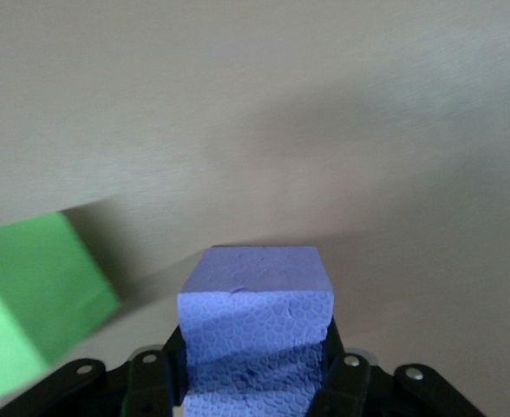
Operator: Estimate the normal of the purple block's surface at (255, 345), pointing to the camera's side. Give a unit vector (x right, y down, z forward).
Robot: x=-0.03, y=0.12, z=-0.99
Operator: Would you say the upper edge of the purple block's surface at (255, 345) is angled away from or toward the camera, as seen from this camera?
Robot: toward
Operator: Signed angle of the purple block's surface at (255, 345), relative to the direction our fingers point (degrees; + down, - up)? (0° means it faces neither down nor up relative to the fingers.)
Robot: 3
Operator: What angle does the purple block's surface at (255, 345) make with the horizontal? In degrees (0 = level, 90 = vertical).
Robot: 2 deg
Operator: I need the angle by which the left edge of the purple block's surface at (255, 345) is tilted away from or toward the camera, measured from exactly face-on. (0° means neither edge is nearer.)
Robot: 2 deg away
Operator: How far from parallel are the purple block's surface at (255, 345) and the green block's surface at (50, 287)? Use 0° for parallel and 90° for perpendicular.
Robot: 86 deg
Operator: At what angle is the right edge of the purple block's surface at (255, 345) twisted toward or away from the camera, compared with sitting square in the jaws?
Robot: 2 deg away
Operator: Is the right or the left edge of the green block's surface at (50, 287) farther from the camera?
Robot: right
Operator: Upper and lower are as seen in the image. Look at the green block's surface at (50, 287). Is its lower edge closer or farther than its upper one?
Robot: closer
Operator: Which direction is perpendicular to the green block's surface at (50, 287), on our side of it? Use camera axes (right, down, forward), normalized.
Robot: x=0.88, y=-0.45, z=-0.16
